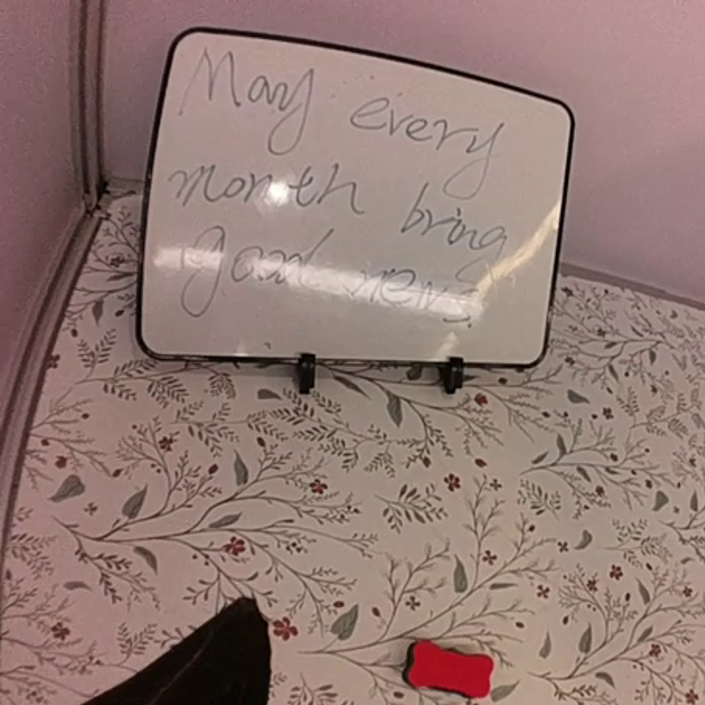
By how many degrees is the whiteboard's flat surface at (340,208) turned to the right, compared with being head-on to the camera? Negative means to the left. 11
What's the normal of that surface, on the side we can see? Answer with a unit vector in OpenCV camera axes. x=0.21, y=0.19, z=-0.96
